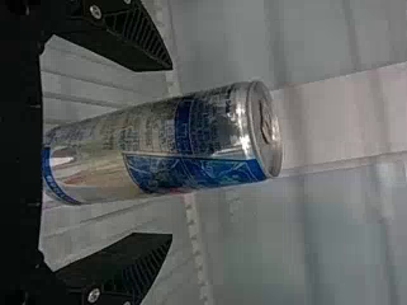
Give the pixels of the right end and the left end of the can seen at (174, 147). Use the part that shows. (278, 127) and (41, 173)
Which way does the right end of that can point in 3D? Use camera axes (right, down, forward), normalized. [0.87, -0.16, -0.46]
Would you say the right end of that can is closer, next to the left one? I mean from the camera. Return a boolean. true
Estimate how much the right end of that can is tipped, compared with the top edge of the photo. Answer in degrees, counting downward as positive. -11
